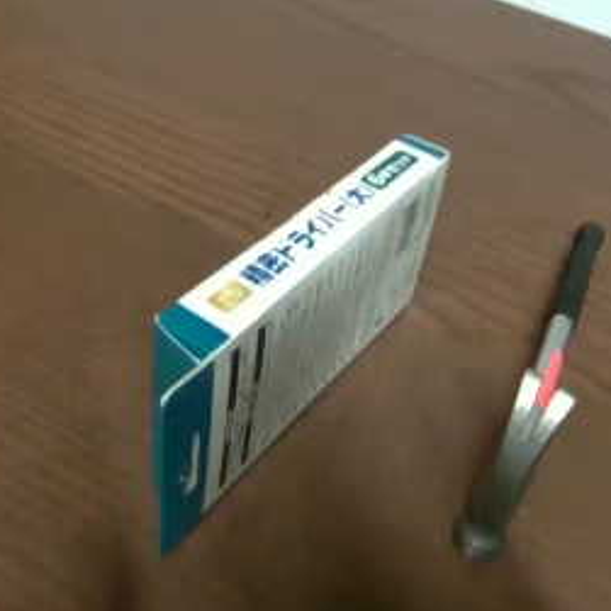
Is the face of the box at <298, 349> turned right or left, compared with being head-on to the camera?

Right

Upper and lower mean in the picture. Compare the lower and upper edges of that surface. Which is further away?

Lower

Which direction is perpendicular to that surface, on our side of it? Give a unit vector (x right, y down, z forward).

x=0.80, y=0.48, z=-0.36

